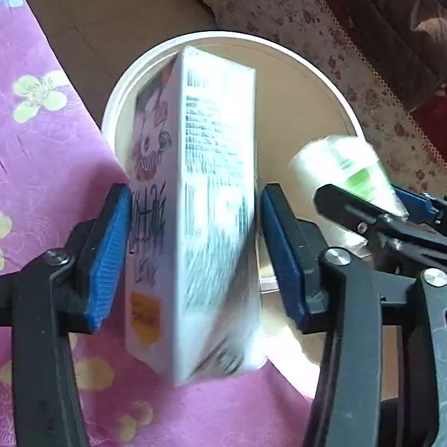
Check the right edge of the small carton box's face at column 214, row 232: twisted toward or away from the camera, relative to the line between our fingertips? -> away
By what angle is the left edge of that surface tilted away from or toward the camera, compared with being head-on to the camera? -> toward by 23°
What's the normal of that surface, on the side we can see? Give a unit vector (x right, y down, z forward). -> (0.41, -0.07, -0.91)
